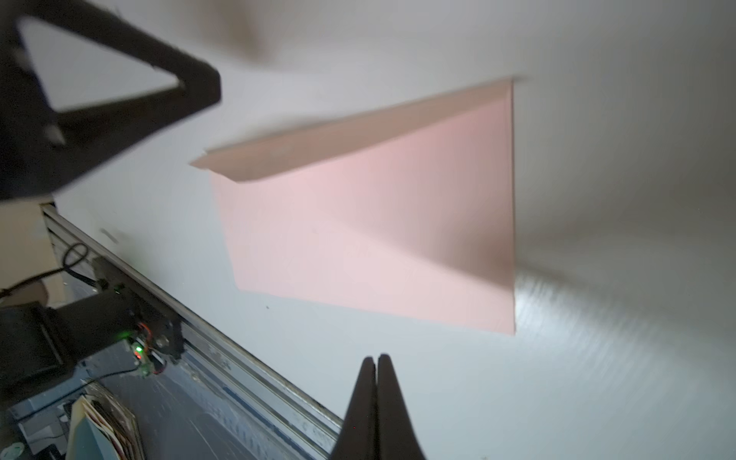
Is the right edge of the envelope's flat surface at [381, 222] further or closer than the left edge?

Closer.

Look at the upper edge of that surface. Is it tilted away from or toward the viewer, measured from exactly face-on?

Toward.

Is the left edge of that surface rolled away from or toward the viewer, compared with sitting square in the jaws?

Away.

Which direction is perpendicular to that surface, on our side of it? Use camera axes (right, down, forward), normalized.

(-0.44, 0.30, -0.85)

